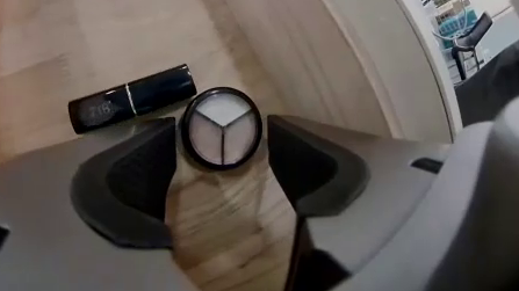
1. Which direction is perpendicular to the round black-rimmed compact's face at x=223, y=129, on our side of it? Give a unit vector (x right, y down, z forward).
[0.30, 0.10, -0.95]
